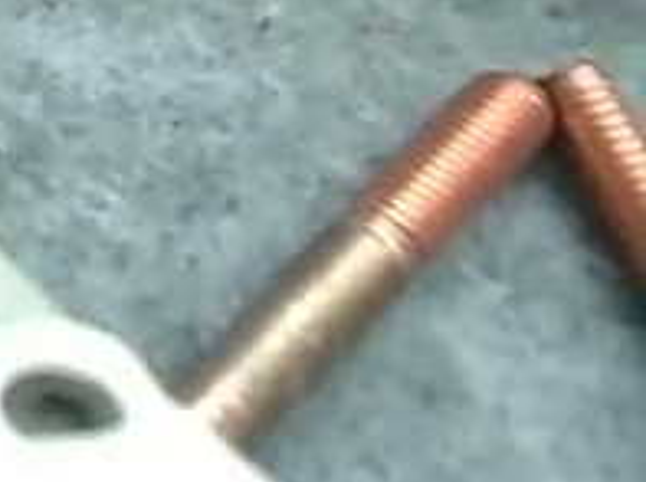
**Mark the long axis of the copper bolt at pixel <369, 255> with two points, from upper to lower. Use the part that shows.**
<531, 80> and <210, 426>

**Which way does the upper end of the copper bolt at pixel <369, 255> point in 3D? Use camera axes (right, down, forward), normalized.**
x=0.61, y=-0.66, z=0.44

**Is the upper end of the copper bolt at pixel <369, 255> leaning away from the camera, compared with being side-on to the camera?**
yes

